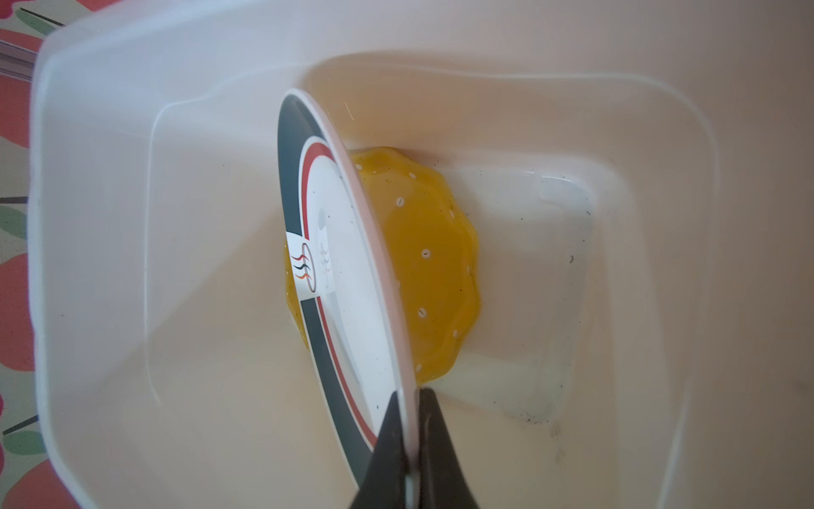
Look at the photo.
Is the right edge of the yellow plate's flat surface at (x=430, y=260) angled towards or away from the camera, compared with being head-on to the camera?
towards
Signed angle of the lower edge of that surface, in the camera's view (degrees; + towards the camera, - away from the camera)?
-6
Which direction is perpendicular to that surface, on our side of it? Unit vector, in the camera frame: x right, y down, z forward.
x=-0.35, y=0.09, z=-0.93
